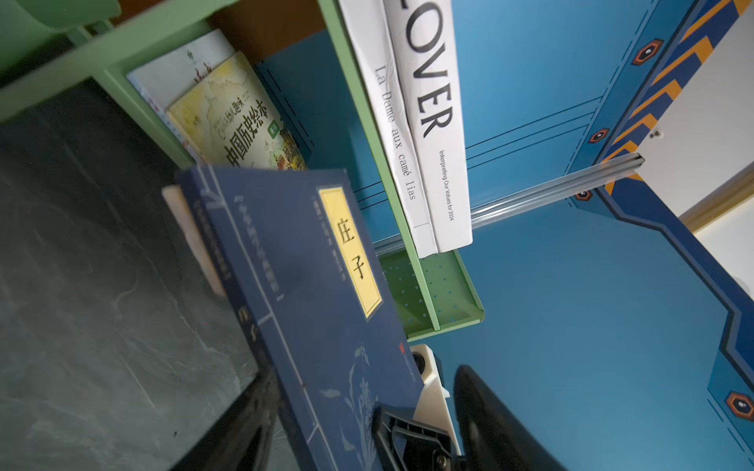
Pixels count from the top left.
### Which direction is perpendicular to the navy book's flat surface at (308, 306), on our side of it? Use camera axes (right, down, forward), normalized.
(0.88, -0.32, -0.34)

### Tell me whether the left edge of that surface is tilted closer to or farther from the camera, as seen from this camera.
Closer

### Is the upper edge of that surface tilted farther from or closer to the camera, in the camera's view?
Farther

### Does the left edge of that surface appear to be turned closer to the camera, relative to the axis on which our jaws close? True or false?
True

